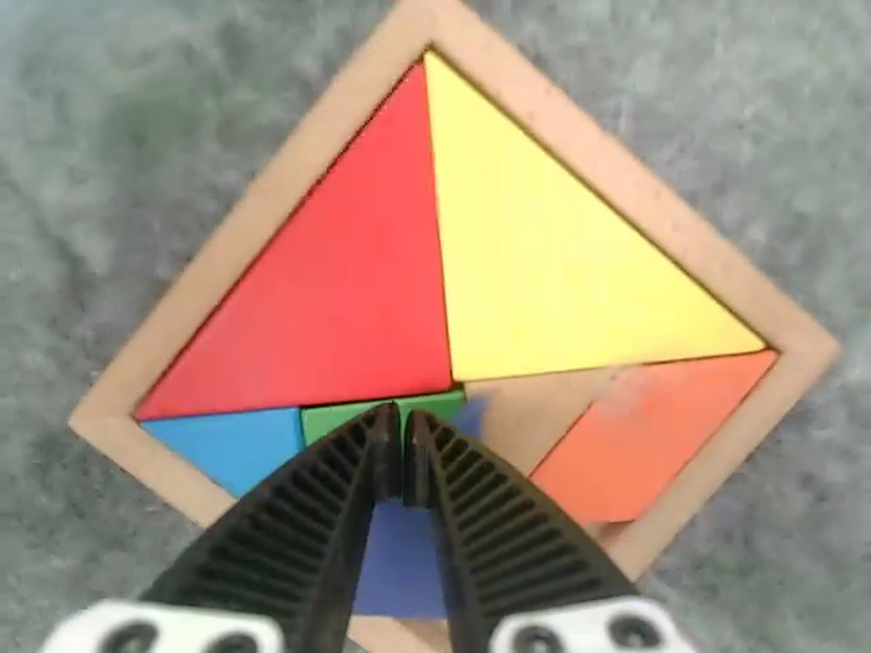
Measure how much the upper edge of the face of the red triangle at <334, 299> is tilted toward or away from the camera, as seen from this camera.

3 degrees toward the camera.

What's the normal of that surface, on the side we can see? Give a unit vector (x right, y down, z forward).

(0.01, 0.10, -1.00)

